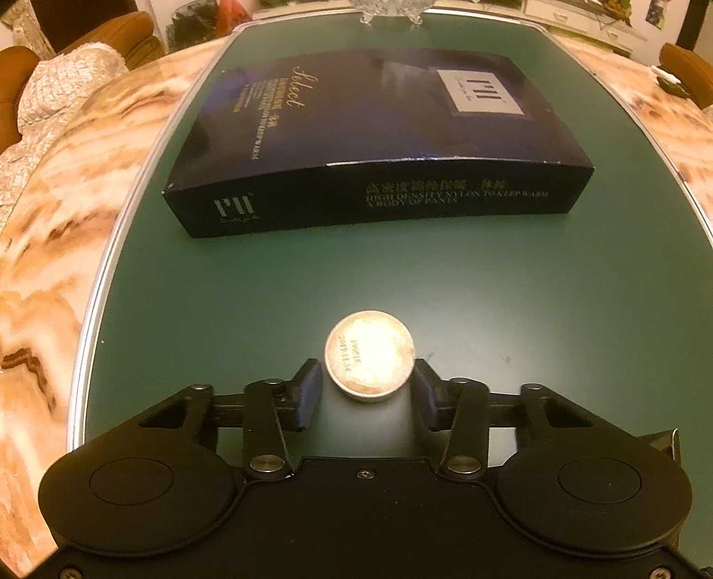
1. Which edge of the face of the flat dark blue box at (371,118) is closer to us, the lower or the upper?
The lower edge
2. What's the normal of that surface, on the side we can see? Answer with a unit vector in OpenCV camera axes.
(-0.05, -0.44, -0.90)
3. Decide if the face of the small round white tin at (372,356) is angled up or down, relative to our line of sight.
Up
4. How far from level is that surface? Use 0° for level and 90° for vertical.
2 degrees
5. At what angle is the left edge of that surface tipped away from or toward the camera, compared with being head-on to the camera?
Away from the camera by 1 degree
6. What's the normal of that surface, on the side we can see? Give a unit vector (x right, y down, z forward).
(-0.07, -0.42, -0.91)
